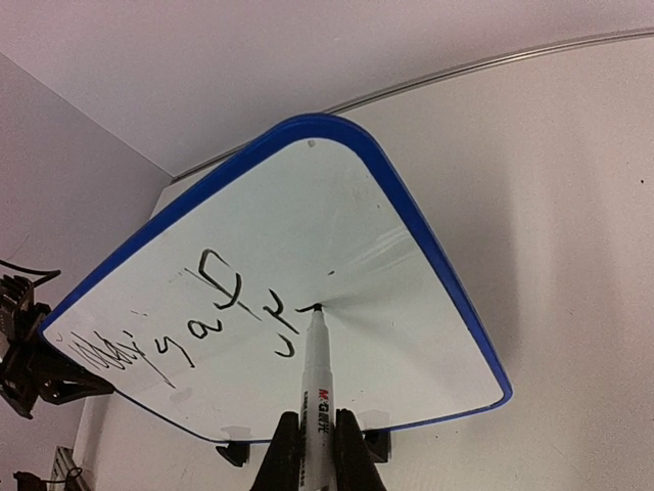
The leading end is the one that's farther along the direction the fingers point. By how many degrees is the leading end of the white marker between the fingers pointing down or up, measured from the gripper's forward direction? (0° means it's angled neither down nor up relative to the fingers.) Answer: 7° down
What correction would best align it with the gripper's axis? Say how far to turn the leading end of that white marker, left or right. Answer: 0°
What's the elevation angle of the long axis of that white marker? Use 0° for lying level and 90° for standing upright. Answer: 29°
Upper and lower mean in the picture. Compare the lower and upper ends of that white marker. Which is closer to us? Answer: lower
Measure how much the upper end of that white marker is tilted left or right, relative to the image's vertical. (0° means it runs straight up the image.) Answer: 0°
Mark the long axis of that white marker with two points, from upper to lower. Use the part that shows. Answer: [317, 305] and [318, 490]
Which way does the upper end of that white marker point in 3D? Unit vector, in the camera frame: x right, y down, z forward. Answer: x=-0.03, y=-0.33, z=0.94
